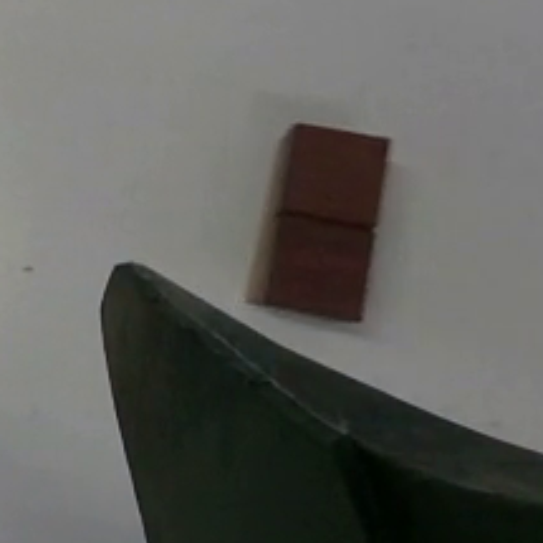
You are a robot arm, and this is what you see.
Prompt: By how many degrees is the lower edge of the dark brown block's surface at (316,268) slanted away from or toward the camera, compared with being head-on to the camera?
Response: Toward by 2°

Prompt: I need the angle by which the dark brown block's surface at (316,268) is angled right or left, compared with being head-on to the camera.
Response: Right by 12°

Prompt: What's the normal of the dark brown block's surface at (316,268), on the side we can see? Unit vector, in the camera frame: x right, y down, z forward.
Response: [0.16, -0.03, -0.99]

